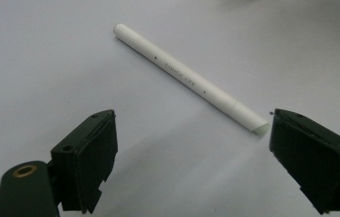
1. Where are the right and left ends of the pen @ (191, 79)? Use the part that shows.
(266, 131) and (114, 27)
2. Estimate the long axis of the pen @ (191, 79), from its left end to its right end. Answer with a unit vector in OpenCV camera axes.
[0.78, 0.59, -0.22]
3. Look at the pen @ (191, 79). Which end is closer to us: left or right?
The right end.
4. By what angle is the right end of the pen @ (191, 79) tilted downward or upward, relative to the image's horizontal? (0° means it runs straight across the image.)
Downward by 35 degrees.
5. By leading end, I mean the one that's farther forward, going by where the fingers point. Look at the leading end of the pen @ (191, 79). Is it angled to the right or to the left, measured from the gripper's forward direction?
To the left.
